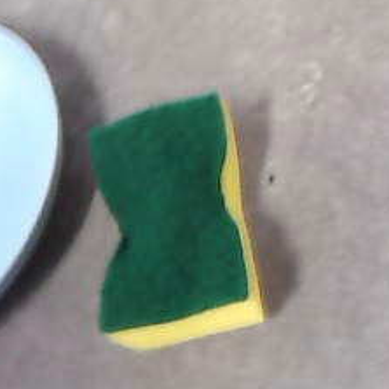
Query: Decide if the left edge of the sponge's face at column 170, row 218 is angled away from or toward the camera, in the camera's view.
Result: away
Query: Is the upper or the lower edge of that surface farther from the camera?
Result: upper
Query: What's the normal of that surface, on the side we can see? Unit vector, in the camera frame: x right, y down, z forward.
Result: (-0.31, -0.33, -0.89)
